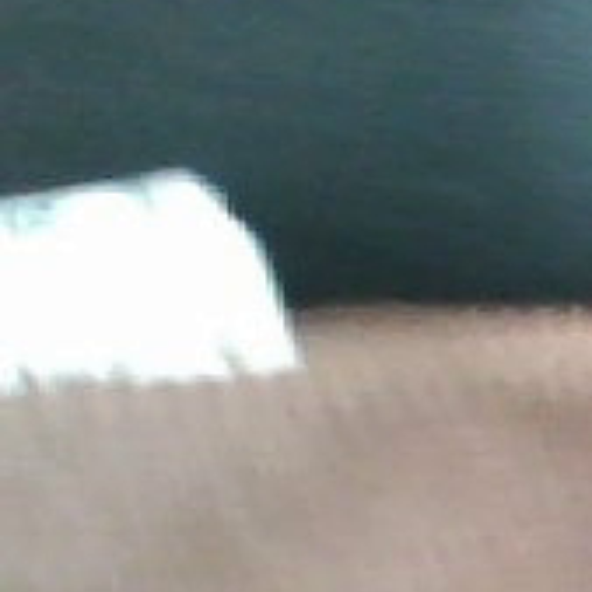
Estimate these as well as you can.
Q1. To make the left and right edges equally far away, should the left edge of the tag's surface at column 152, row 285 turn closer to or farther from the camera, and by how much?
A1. Turn it 10 degrees farther from the camera

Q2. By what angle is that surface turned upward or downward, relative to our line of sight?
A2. 1 degree up

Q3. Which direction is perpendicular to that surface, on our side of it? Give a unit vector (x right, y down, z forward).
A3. (0.24, -0.02, -0.97)

